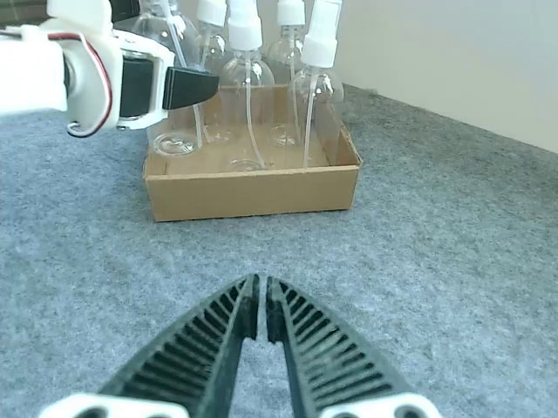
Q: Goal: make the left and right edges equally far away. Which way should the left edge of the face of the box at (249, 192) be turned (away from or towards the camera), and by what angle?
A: Turn it 6 degrees away from the camera
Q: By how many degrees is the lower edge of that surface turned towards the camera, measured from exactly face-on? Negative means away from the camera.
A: -41
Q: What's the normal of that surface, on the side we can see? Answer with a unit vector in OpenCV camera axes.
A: (0.14, 0.68, -0.72)
